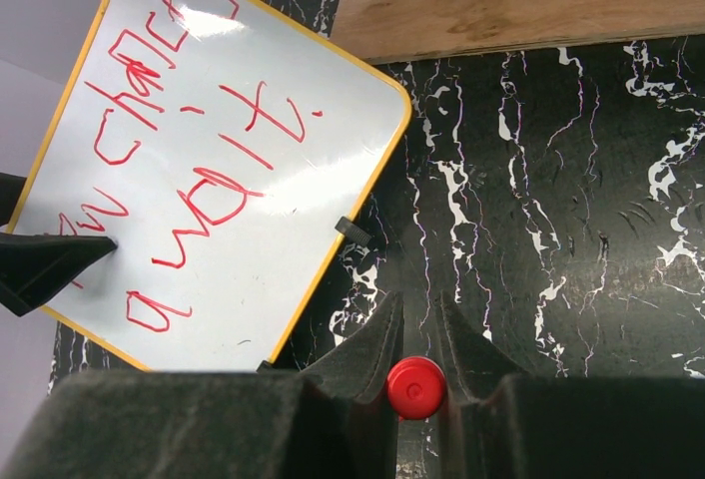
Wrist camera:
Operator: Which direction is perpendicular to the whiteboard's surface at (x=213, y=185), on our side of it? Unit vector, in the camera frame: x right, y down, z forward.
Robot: x=-0.21, y=0.11, z=-0.97
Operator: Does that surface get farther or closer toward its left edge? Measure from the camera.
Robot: Farther.
